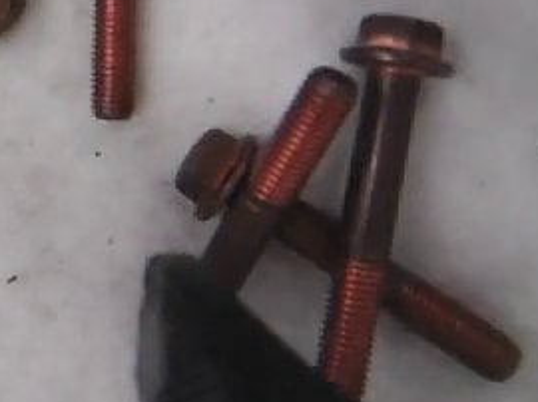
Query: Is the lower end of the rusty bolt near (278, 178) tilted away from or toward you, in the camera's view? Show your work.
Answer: Ends: lower (215, 281); upper (342, 73)
Axis, upper to lower (right, down, forward): x=-0.47, y=0.77, z=0.44
Result: away from me
